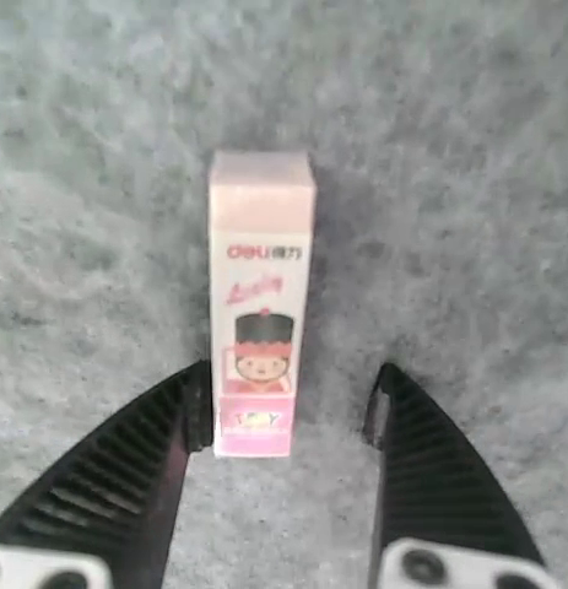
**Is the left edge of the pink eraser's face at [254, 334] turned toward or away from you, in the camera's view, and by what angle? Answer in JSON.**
{"direction": "away", "degrees": 3}

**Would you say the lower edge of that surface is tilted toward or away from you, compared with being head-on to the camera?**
Away.

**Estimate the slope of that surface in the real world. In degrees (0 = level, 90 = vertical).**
7 deg.

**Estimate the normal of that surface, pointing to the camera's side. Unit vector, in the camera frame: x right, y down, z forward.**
x=0.01, y=0.64, z=-0.77

